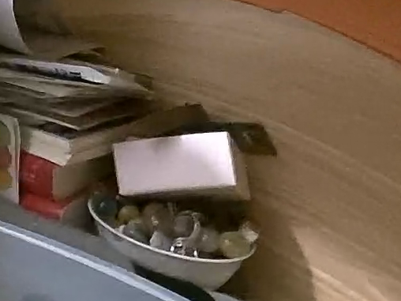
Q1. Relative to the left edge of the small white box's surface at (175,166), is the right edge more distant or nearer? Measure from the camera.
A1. Nearer

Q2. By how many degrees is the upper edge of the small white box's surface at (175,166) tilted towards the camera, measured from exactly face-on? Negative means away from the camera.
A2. -4

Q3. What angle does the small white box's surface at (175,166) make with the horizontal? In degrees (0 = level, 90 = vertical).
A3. 73 deg

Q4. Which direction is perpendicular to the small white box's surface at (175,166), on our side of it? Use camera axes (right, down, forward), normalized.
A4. x=-0.21, y=-0.10, z=-0.97

